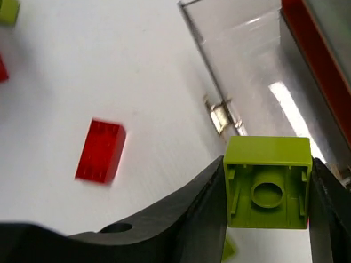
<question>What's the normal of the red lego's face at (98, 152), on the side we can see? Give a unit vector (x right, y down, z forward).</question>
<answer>[-0.29, -0.19, -0.94]</answer>
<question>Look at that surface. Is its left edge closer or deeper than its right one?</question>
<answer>deeper</answer>
